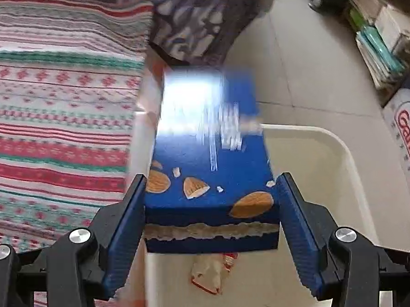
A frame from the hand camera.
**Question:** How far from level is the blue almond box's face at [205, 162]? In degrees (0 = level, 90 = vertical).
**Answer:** 15 deg

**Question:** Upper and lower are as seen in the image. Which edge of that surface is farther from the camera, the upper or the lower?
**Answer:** upper

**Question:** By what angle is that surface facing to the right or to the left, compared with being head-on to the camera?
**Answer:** 2 deg left

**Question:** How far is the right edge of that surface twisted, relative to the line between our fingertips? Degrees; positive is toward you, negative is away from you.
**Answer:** 1

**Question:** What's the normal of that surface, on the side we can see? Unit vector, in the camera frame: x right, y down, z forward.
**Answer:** [-0.02, -0.67, -0.75]

